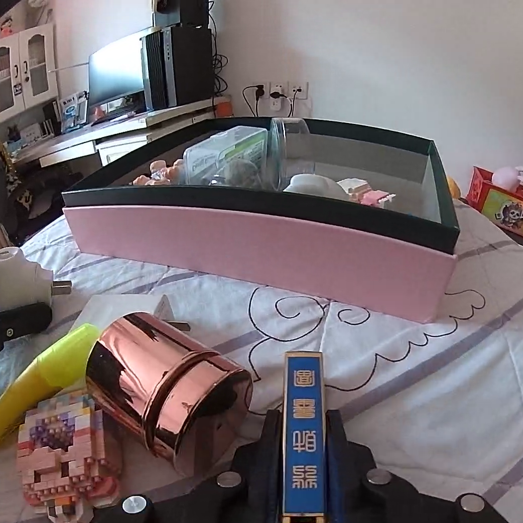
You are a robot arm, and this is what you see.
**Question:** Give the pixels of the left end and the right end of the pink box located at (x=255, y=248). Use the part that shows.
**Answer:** (x=61, y=226) and (x=447, y=296)

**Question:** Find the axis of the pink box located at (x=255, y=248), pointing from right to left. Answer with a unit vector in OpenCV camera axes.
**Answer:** (-0.92, -0.19, 0.35)

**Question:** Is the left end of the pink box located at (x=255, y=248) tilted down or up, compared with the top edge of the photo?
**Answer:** Up

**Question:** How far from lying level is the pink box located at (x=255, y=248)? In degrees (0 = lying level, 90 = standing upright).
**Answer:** 1°

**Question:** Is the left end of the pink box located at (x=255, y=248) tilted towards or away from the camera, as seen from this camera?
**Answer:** Away

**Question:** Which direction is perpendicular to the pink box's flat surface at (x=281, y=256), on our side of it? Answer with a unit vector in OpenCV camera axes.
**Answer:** (-0.40, 0.53, -0.75)

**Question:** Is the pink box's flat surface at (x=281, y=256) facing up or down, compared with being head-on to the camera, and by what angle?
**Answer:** Down by 33°

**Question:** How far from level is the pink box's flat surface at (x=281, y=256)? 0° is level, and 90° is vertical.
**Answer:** 88°

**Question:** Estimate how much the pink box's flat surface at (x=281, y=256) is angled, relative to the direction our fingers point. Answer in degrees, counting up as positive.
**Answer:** -34

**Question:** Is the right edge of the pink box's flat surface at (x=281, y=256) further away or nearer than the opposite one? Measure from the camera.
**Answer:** Nearer

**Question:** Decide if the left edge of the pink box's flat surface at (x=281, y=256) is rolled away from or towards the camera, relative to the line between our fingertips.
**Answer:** Away

